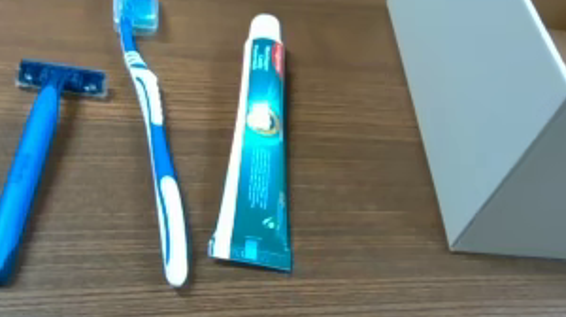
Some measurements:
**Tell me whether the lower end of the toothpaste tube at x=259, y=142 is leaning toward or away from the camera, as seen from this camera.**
toward

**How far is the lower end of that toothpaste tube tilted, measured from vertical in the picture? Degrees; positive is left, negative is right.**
4

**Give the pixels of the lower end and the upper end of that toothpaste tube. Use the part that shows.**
x=250, y=268 and x=268, y=15

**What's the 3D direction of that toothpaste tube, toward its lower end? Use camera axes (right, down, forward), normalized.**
x=-0.04, y=0.84, z=-0.54

